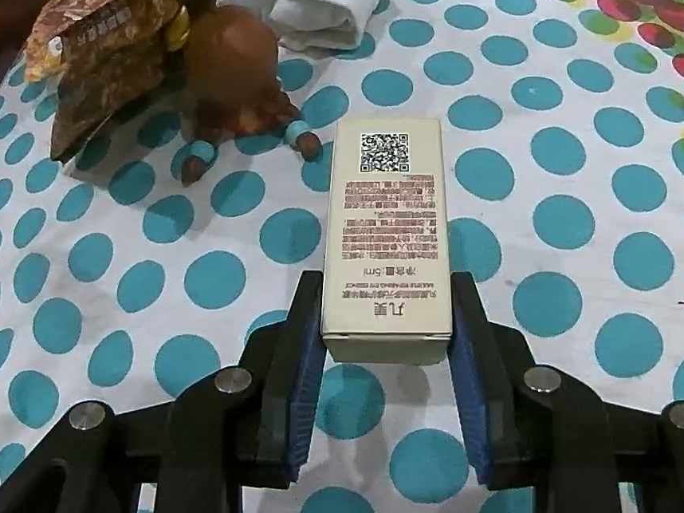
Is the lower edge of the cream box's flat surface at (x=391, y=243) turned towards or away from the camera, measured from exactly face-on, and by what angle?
26° towards
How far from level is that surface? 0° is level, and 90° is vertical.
4°
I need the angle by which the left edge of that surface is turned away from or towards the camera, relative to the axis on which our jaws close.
2° away
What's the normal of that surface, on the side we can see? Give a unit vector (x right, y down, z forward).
[-0.11, -0.41, -0.90]
